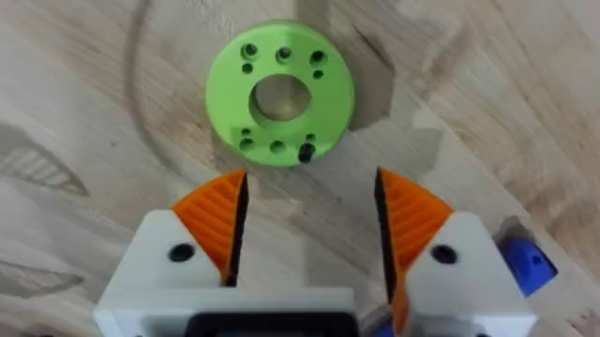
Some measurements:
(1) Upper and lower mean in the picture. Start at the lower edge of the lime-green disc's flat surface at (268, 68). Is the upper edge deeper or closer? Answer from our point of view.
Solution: Closer.
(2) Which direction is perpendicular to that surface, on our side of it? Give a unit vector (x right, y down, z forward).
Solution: [0.03, 0.52, -0.85]
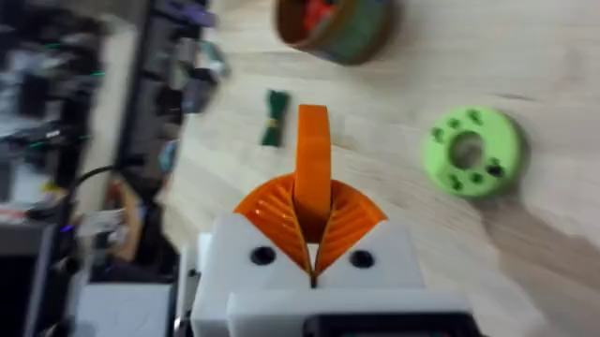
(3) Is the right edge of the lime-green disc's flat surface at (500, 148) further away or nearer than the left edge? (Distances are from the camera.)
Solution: Nearer.
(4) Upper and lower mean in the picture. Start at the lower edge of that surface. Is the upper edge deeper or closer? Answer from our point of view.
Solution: Deeper.
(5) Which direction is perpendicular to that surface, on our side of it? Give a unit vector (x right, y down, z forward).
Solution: [-0.74, -0.15, -0.65]
